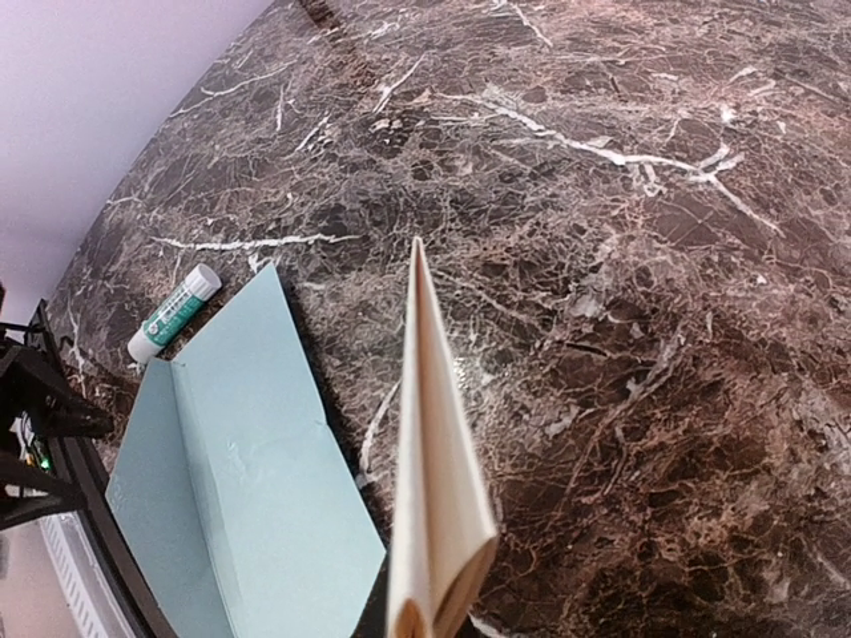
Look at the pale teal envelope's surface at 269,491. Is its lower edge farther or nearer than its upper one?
Nearer.
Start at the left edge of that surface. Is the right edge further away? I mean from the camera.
Nope.
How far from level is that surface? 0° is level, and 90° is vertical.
0 degrees.
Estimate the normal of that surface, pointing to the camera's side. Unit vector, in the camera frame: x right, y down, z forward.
x=-0.41, y=-0.41, z=-0.81
